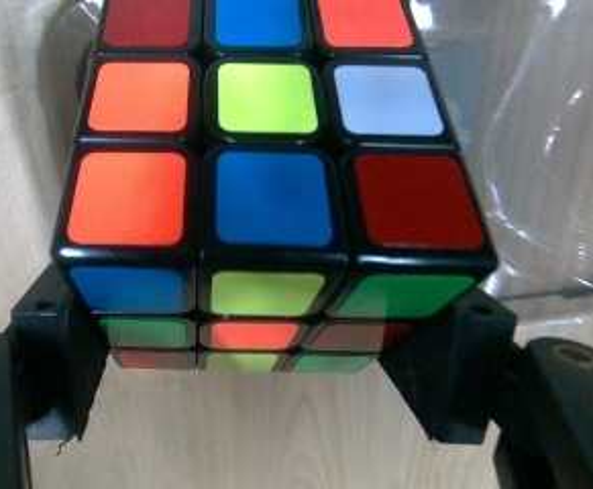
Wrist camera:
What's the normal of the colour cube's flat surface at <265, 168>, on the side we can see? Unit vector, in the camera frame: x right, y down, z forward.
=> x=0.20, y=-0.39, z=-0.90
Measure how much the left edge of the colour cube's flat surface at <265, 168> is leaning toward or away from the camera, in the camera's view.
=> Toward the camera by 9°.
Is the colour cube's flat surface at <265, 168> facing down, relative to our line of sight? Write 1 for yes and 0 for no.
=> 0
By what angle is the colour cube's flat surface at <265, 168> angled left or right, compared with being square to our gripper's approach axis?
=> Left by 1°.
